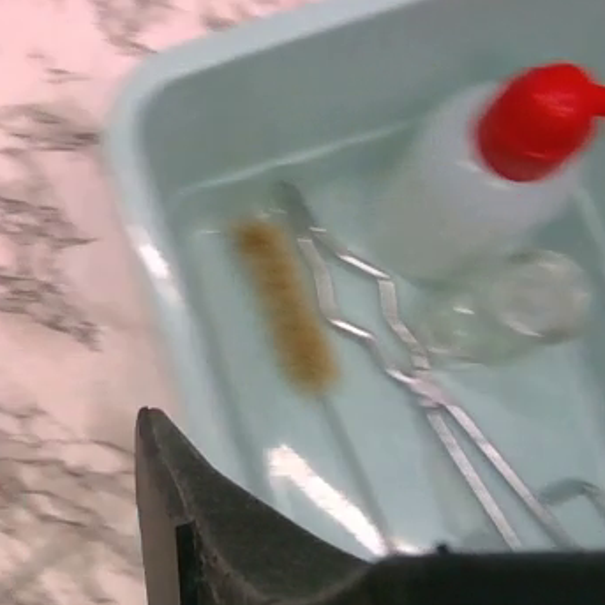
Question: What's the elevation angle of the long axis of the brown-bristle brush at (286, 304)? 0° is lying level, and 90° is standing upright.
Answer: 3 deg

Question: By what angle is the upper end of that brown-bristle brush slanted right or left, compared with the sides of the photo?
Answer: left by 21 deg

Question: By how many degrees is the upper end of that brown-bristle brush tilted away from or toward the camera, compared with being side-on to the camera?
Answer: away from the camera by 4 deg

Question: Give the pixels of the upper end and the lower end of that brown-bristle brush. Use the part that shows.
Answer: (253, 217) and (319, 393)

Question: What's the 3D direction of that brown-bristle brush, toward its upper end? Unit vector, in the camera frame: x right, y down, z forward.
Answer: [-0.35, -0.94, 0.07]

